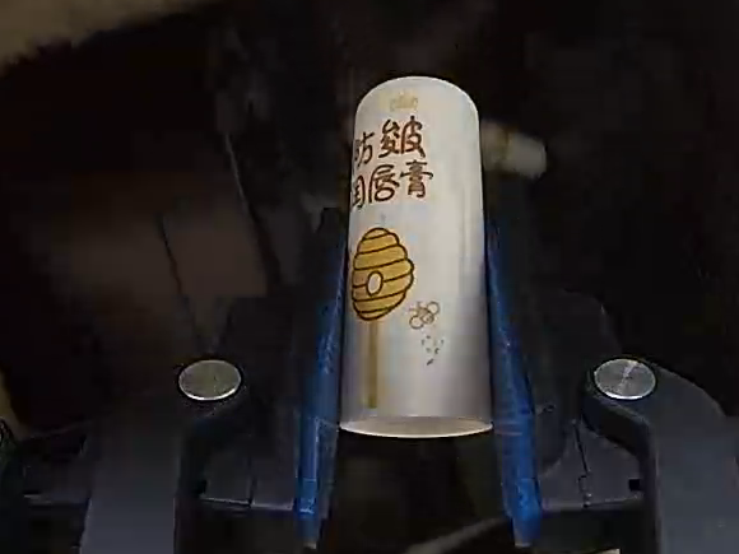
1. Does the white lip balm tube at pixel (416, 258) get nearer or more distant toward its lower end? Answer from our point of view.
nearer
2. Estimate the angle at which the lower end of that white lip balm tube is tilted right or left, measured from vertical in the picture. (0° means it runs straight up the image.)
1 degree left
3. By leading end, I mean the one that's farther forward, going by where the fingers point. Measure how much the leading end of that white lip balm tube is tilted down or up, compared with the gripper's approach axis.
39 degrees up
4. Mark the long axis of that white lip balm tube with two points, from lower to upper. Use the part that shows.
(413, 437) and (419, 76)
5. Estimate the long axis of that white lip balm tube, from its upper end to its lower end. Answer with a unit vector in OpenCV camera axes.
x=-0.04, y=0.95, z=-0.31
